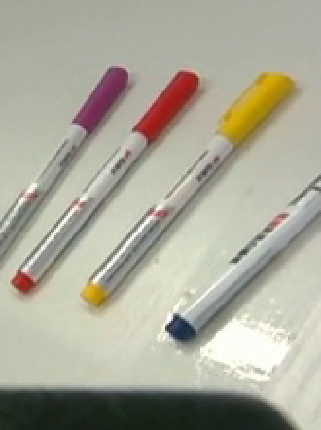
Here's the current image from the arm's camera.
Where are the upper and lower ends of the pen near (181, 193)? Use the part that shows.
(282, 72) and (88, 302)
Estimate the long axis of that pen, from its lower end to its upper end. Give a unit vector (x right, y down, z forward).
(0.58, -0.76, 0.29)
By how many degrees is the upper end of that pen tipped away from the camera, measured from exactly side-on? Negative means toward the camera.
19
